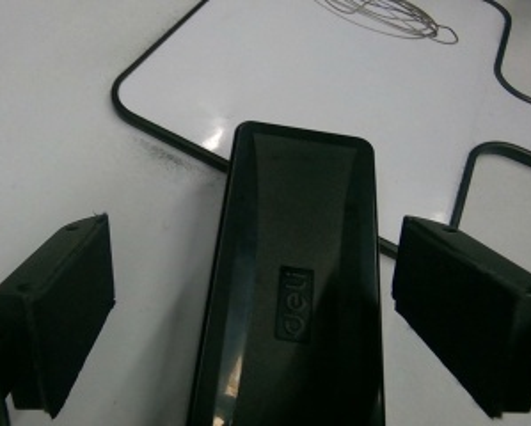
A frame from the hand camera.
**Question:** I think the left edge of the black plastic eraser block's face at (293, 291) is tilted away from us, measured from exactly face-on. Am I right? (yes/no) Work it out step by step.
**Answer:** Normal (right, down, forward): [0.15, -0.41, -0.90]
Result: No.

